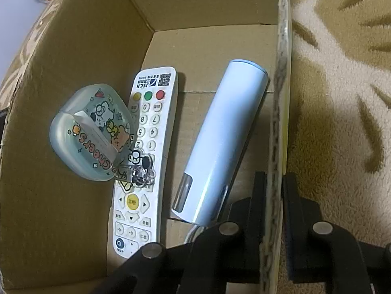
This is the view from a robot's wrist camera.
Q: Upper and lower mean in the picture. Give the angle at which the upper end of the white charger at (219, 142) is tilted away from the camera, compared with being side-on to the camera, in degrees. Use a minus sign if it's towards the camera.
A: 3
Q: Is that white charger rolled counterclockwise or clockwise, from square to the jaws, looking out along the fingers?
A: Clockwise.
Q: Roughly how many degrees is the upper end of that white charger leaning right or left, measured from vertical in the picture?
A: Right by 21°.
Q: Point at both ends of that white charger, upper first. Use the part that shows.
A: (252, 62) and (191, 223)
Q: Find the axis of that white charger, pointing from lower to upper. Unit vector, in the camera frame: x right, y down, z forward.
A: x=0.37, y=-0.93, z=-0.01
